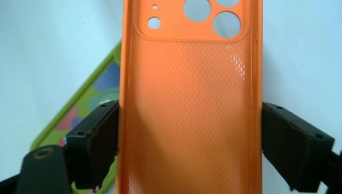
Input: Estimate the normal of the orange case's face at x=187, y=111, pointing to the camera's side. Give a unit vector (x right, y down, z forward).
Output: [-0.03, -0.06, -1.00]
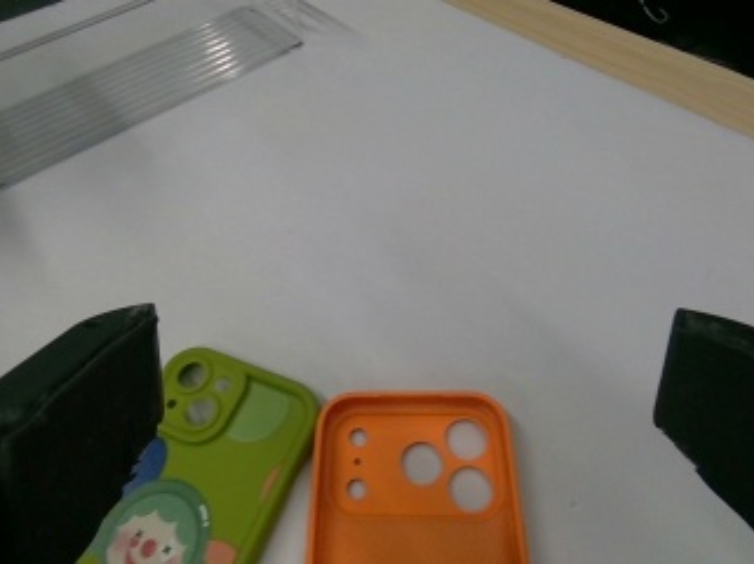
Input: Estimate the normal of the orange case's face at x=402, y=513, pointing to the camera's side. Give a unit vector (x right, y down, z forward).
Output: [-0.05, -0.59, -0.81]
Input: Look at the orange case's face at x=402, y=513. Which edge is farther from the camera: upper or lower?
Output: Upper
